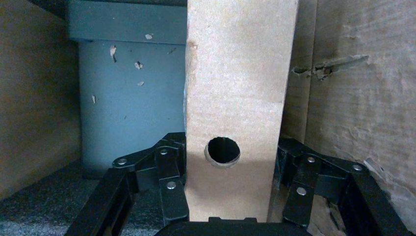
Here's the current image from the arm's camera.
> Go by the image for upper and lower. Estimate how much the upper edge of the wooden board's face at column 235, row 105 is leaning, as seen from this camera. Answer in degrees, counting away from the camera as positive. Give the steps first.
Normal (right, down, forward): (-0.04, 0.17, -0.98)
Result: -6
